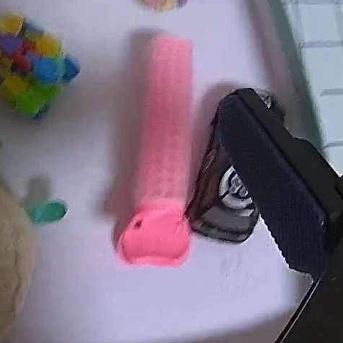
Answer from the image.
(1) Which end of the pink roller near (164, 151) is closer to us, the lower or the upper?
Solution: lower
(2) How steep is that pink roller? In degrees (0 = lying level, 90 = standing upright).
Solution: 4°
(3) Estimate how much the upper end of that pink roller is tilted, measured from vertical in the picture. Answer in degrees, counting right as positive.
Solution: 5
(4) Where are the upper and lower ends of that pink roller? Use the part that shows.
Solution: (171, 35) and (151, 265)
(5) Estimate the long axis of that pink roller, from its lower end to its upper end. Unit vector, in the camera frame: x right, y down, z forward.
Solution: [0.05, -0.96, 0.26]
